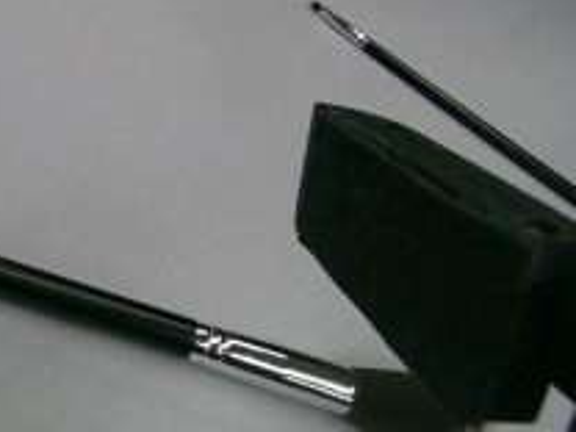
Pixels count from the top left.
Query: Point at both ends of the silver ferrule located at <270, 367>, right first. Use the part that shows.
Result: <354, 394> and <194, 342>
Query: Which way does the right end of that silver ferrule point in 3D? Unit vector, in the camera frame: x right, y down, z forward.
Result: x=0.90, y=0.26, z=0.35
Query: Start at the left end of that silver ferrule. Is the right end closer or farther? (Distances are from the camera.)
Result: Farther
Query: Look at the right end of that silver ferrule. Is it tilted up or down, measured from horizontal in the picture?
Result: Down
